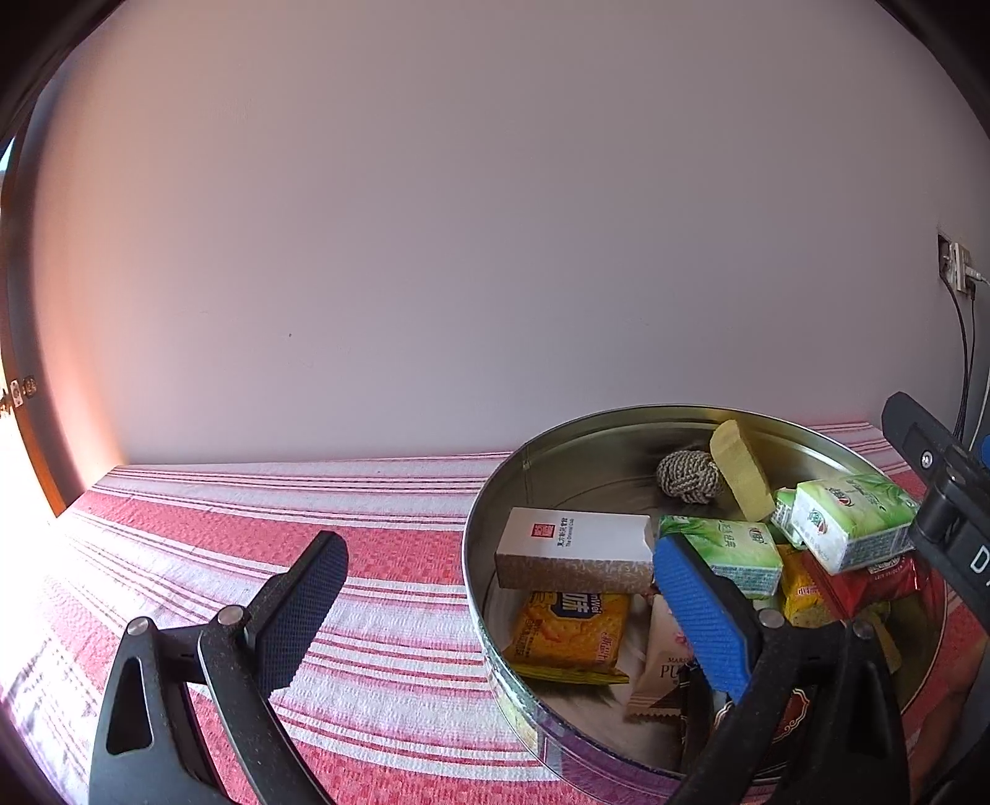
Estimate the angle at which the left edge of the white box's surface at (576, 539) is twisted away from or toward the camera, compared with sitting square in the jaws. 4° away
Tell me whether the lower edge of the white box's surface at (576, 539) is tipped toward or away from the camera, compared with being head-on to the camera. Toward
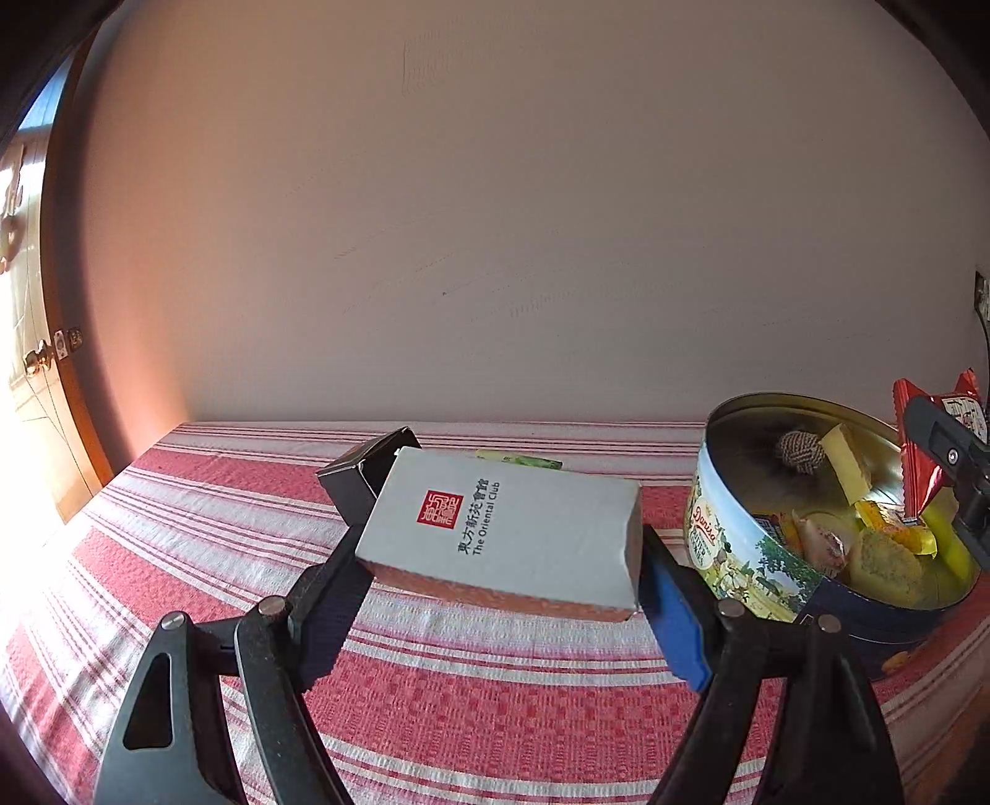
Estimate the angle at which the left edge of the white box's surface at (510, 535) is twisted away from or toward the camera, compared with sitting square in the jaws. 6° away
